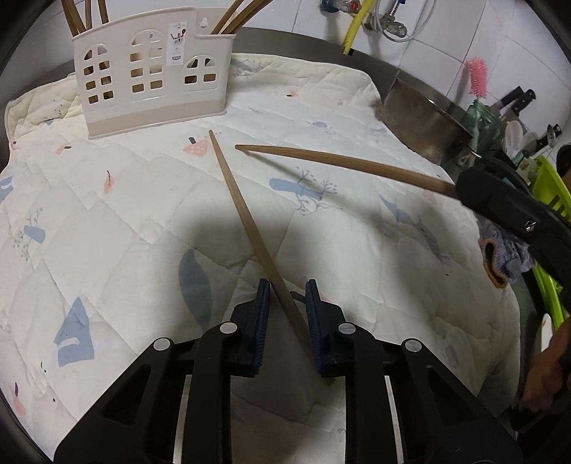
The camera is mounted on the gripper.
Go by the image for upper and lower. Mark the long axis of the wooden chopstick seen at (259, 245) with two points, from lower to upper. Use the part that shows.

(315, 357) and (209, 130)

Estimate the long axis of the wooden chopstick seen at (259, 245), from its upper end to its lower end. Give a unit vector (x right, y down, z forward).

(0.43, 0.79, -0.44)

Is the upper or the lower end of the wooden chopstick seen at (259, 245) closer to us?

the lower end

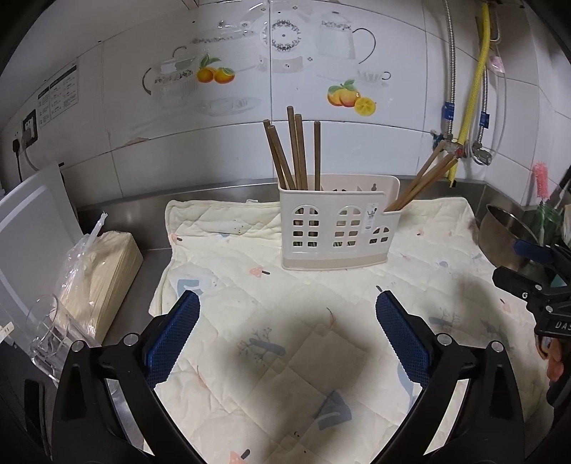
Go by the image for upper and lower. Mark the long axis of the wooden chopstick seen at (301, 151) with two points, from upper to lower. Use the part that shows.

(297, 113) and (304, 190)

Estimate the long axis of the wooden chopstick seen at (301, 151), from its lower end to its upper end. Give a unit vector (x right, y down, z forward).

(-0.11, -0.73, -0.68)

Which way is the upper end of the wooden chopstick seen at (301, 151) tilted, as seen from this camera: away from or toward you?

toward me

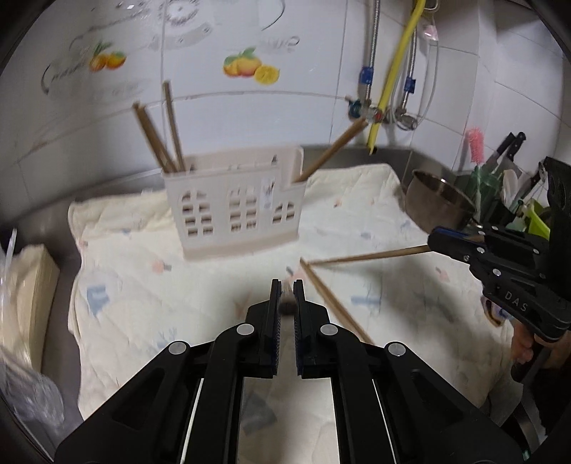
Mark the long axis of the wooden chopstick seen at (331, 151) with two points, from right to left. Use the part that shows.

(366, 119) and (297, 184)

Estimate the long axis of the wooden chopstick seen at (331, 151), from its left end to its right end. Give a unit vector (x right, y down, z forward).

(0.63, -0.54, -0.56)

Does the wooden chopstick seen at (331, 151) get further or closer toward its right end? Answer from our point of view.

closer

